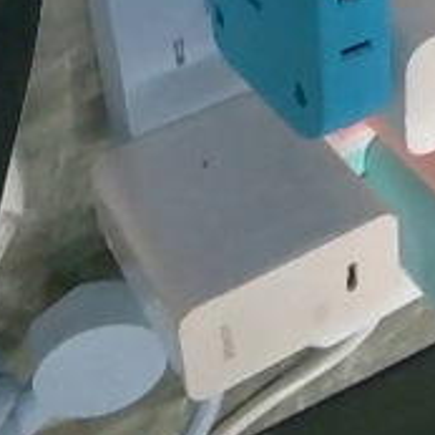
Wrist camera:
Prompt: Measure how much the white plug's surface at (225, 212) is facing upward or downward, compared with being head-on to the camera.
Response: Upward by 43 degrees

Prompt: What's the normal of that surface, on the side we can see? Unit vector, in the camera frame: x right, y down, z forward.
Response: x=-0.13, y=-0.68, z=-0.72

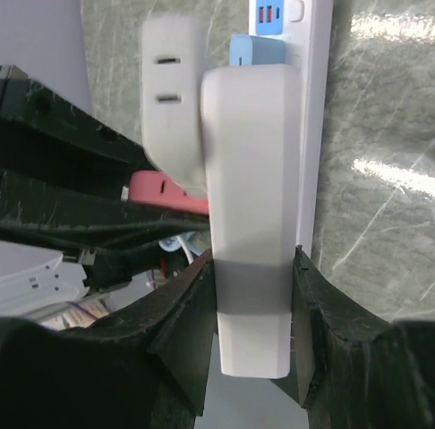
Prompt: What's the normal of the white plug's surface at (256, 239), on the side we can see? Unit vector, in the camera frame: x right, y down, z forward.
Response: x=-0.05, y=0.45, z=-0.89

